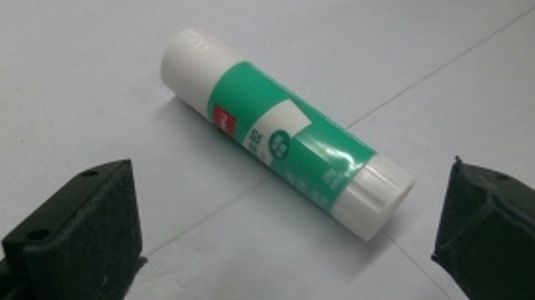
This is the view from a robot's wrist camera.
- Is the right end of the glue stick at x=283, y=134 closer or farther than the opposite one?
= Closer
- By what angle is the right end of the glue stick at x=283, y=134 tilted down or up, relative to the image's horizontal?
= 37° down
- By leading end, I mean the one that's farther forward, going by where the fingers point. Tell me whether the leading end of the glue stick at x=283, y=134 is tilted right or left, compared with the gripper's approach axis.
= Left
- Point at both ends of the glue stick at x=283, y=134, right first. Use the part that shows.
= x=393, y=217 and x=167, y=47
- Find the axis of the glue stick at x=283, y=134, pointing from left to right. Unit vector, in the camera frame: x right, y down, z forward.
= [0.74, 0.57, -0.37]
